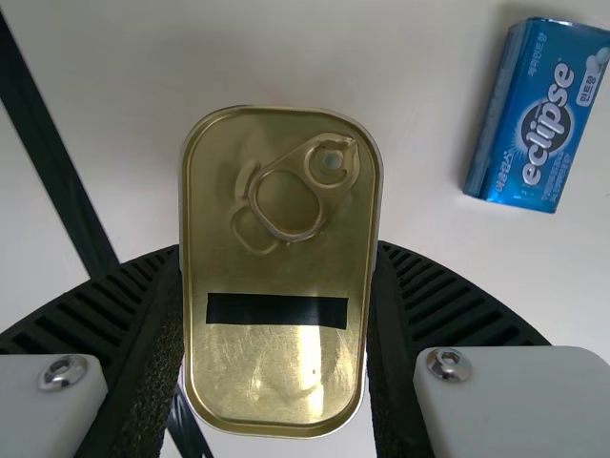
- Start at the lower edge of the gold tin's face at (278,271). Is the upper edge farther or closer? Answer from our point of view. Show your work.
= Normal (right, down, forward): [-0.01, 0.13, -0.99]
Result: Closer.
